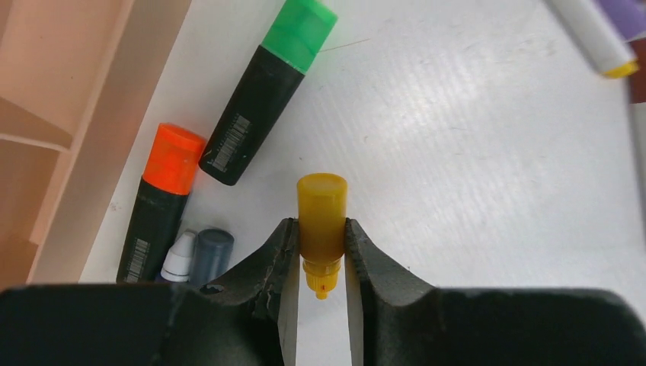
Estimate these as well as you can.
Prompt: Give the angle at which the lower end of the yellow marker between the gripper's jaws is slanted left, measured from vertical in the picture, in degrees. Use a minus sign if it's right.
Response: -2

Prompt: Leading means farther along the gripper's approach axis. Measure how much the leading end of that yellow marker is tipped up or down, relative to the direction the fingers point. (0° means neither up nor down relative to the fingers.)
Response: 71 degrees up.

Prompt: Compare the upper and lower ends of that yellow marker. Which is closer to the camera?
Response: Upper.

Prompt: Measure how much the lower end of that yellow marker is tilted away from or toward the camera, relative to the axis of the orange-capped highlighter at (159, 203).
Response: 18 degrees away.

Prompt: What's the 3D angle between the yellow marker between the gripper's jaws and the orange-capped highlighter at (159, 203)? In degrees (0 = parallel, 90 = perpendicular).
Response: 29 degrees.

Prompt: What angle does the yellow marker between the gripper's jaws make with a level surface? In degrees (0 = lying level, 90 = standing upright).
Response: 18 degrees.

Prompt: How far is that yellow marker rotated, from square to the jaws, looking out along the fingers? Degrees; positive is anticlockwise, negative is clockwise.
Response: 2

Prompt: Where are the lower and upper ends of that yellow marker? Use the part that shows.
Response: (325, 299) and (320, 173)

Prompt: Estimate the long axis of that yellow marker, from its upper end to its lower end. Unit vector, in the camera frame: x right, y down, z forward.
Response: (0.03, 0.86, 0.51)

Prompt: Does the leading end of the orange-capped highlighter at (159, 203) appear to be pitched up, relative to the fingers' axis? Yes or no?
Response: Yes.

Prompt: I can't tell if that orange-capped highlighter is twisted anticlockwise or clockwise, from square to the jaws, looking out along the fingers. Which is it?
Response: Clockwise.

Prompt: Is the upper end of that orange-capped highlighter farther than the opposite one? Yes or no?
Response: No.

